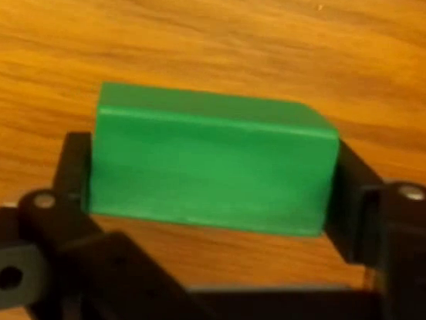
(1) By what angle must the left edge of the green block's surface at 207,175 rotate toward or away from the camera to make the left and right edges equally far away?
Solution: Turn it 7° away from the camera
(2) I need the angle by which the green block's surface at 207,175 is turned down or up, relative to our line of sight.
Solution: 22° down
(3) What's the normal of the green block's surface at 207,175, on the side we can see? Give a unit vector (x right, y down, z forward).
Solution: (0.12, 0.35, -0.93)
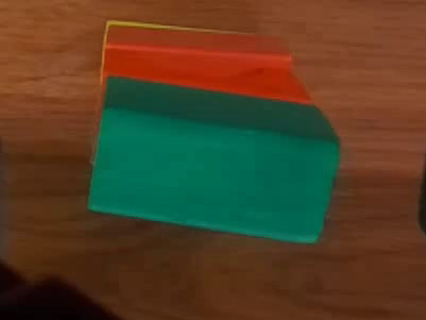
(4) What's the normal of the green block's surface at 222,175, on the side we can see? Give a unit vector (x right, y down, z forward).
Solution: (-0.07, 0.34, -0.94)
